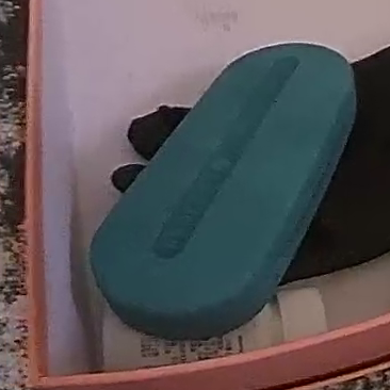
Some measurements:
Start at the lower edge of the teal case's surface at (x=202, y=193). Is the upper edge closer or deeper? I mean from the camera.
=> deeper
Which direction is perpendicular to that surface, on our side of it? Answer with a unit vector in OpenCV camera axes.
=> x=-0.05, y=-0.61, z=-0.79
